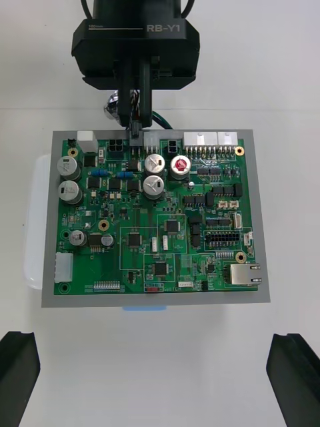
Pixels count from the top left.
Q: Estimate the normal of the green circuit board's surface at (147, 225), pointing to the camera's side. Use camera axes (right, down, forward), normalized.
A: [0.02, -0.24, -0.97]
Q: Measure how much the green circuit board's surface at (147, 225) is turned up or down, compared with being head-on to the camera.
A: Up by 11 degrees.
